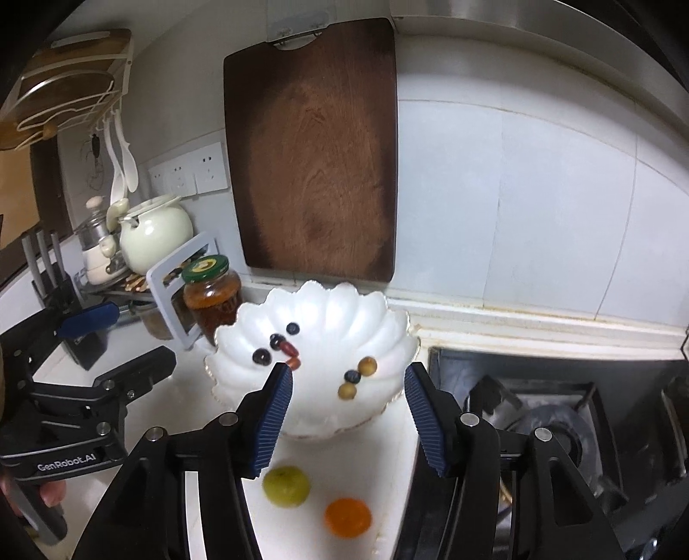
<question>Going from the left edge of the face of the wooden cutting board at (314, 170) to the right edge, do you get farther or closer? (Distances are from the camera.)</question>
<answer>Closer.</answer>
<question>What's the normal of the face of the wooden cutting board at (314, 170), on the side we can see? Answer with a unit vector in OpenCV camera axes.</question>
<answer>x=-0.31, y=0.47, z=-0.83</answer>
